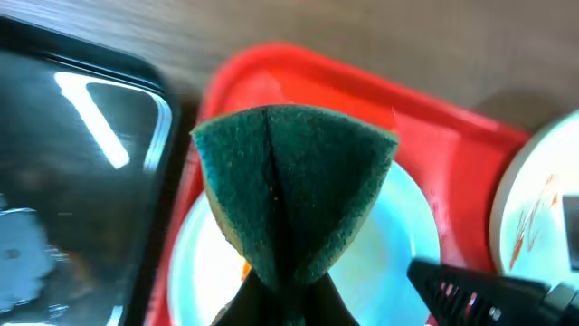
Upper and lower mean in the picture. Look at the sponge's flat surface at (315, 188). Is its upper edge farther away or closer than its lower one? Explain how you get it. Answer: Normal (right, down, forward): [-0.08, -0.23, -0.97]
Result: Farther away.
